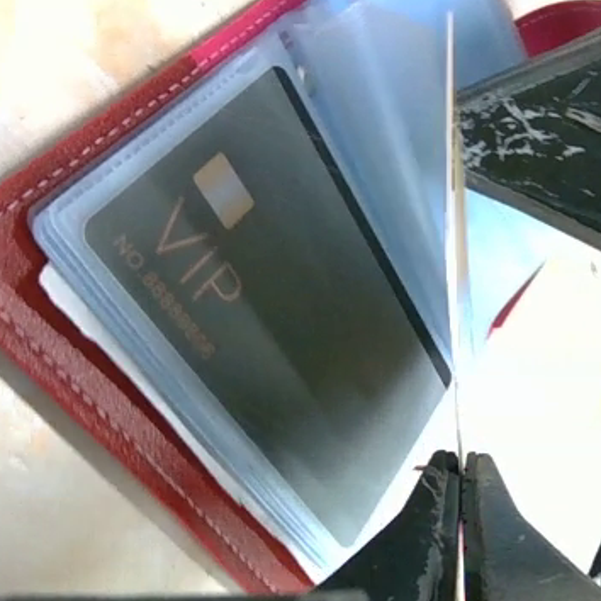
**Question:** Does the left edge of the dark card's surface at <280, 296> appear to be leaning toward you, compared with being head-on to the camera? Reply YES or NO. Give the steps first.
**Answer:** Normal (right, down, forward): [0.66, -0.03, -0.75]
Result: YES

